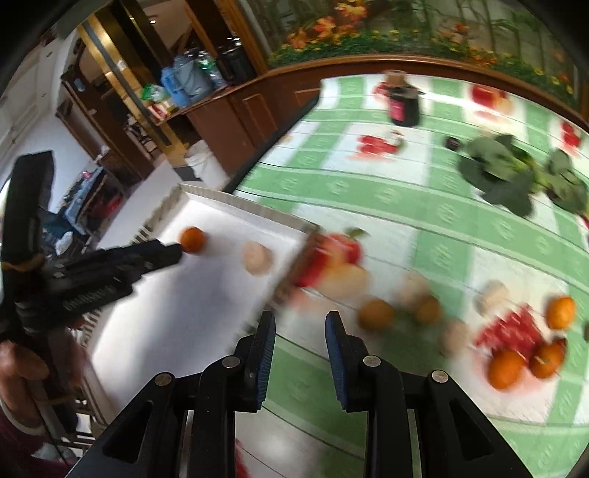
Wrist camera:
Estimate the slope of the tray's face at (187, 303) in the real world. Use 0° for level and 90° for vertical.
5 degrees
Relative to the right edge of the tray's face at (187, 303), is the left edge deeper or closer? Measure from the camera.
deeper
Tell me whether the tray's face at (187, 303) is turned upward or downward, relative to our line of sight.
up
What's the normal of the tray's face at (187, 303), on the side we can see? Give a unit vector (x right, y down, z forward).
(-0.25, -0.54, -0.80)
